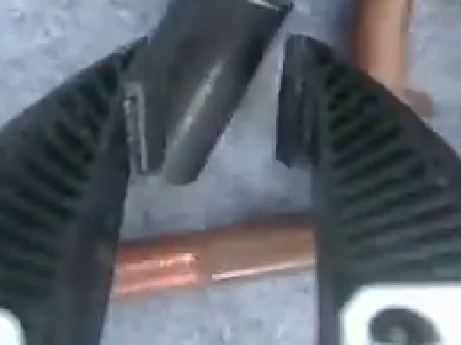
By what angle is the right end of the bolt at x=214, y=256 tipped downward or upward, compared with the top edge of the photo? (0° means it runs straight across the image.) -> 10 degrees upward.
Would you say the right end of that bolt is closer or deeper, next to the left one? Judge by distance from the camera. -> Closer.
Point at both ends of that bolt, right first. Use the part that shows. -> x=314, y=240 and x=111, y=274
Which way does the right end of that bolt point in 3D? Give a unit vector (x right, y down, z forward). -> x=0.97, y=-0.15, z=-0.18
